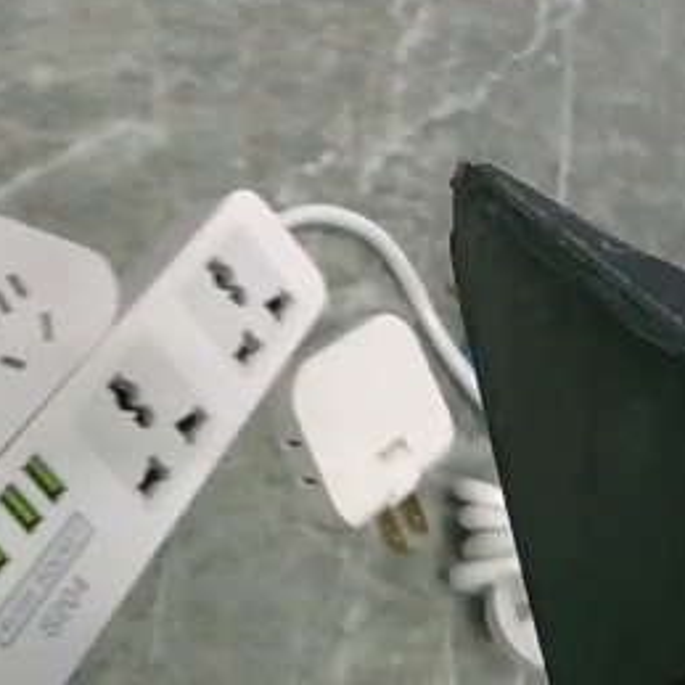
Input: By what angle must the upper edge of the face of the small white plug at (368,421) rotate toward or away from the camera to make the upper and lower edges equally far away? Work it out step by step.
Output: Normal (right, down, forward): x=0.67, y=-0.12, z=-0.73
Result: Turn it 5 degrees toward the camera
